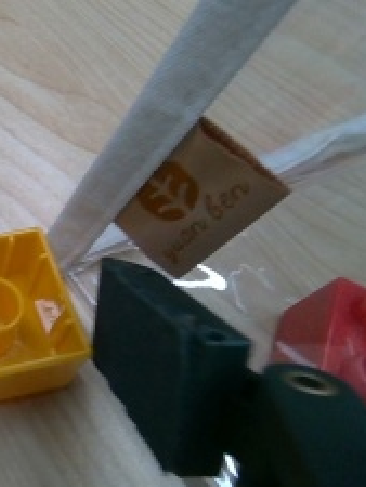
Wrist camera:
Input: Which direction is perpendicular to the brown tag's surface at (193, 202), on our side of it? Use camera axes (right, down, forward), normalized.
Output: [-0.45, 0.52, -0.73]
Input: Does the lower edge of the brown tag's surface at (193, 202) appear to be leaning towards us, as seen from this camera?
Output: No
